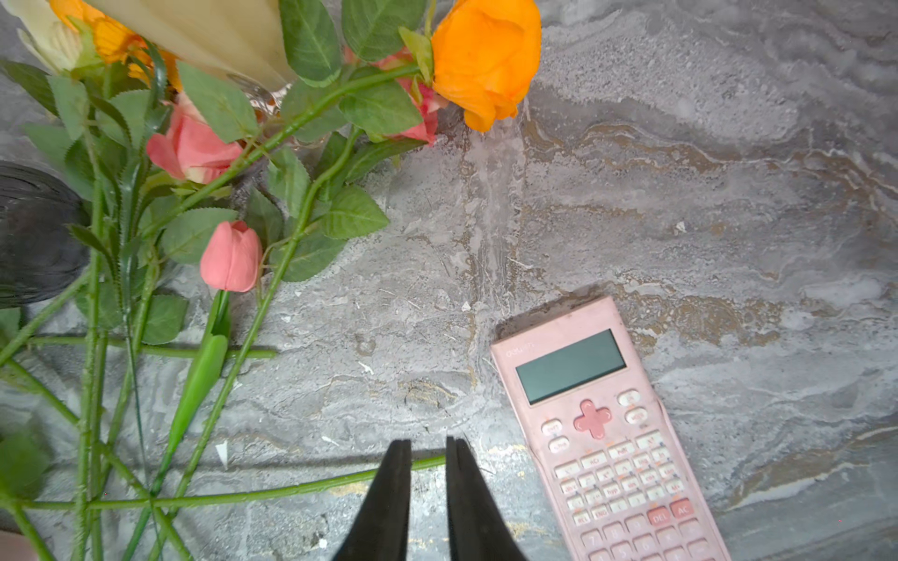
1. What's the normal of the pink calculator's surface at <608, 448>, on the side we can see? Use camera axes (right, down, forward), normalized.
x=-0.09, y=-0.05, z=-0.99
